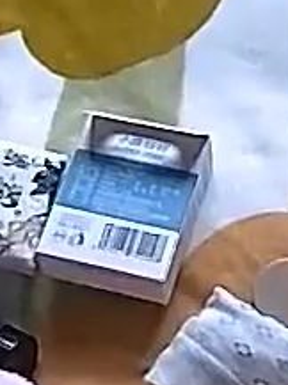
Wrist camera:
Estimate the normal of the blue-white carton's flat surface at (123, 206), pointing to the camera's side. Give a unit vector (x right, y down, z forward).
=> (-0.10, -0.51, -0.86)
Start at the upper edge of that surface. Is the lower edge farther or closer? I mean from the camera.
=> Closer.
